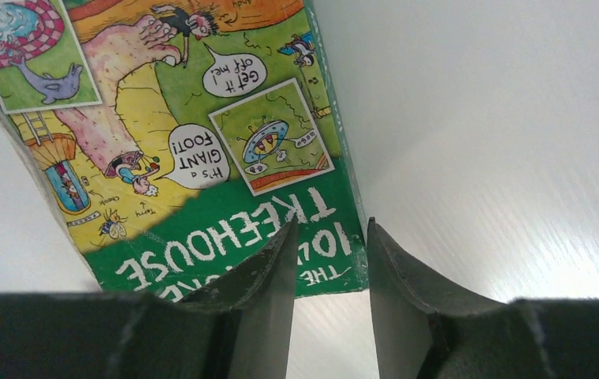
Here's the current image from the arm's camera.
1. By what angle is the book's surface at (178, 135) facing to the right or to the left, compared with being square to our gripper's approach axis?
2 deg left
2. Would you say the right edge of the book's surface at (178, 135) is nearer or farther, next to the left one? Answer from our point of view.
nearer
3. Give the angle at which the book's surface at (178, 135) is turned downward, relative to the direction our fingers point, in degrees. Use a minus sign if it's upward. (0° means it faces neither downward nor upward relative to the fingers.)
-34
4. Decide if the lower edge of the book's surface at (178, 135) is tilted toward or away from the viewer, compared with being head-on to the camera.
away
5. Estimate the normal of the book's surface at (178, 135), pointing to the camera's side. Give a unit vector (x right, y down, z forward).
[-0.13, 0.29, -0.95]
